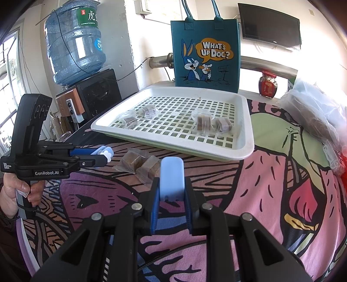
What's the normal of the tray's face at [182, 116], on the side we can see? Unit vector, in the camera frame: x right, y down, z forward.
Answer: (-0.09, -0.78, -0.61)
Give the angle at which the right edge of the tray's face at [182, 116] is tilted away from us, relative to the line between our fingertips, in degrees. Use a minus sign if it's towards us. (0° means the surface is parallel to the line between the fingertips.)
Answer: -6
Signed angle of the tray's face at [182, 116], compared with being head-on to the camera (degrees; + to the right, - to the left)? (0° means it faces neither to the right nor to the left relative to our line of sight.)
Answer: -7
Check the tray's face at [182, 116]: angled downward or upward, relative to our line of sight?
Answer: up
